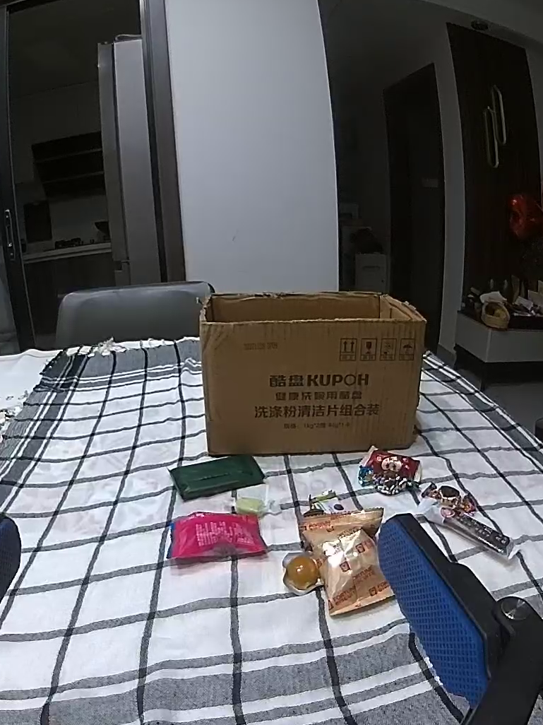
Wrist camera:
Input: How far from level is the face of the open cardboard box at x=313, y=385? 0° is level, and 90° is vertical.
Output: 89 degrees
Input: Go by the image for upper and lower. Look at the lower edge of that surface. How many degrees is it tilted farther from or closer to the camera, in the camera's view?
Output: Farther by 24 degrees
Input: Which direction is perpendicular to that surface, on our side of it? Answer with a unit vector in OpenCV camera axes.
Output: (0.06, 0.36, -0.93)
